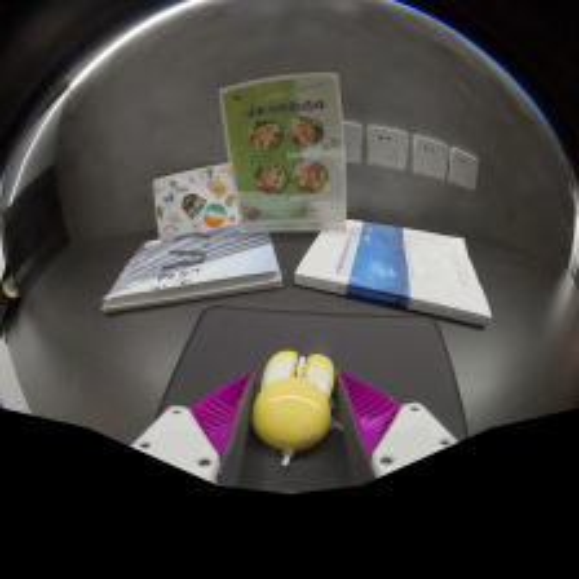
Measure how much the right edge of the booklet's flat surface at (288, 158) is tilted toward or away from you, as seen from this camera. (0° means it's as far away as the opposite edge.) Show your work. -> Normal (right, down, forward): [-0.14, 0.62, -0.77]
Result: toward me by 9°
